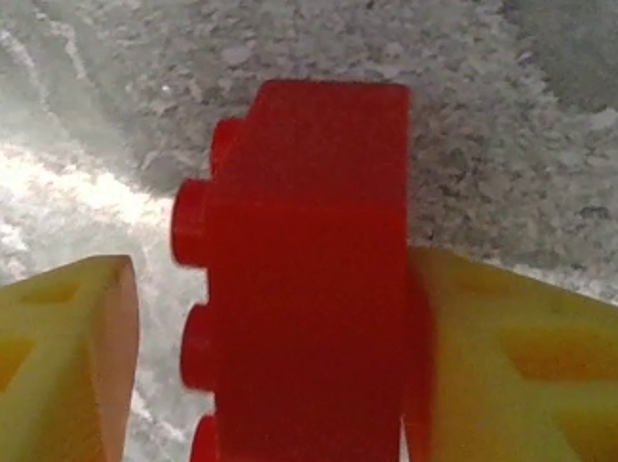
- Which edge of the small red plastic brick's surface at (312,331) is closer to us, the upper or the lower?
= Upper.
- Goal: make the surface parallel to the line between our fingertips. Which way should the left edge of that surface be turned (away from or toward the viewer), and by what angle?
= Turn it 8 degrees toward the viewer.
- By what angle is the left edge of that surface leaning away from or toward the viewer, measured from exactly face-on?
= 5 degrees away.
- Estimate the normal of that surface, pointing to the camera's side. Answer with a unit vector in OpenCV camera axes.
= x=-0.07, y=0.56, z=-0.83
